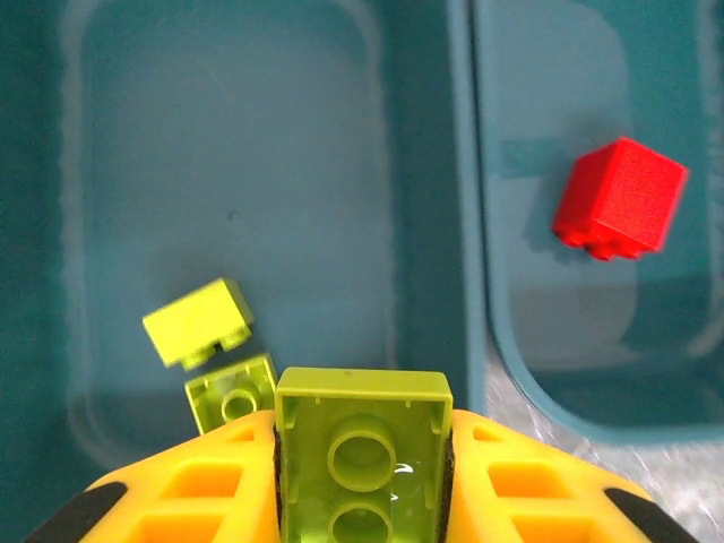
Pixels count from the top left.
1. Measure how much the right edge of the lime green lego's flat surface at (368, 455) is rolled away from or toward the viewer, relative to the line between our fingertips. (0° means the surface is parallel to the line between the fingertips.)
1° away
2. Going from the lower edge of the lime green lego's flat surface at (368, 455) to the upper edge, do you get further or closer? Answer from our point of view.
closer
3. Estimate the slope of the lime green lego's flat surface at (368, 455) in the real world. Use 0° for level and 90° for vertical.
12°
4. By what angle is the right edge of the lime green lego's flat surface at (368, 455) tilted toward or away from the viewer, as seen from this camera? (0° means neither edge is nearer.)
1° away
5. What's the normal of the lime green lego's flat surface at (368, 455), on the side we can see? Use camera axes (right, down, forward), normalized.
[0.00, 0.11, -0.99]
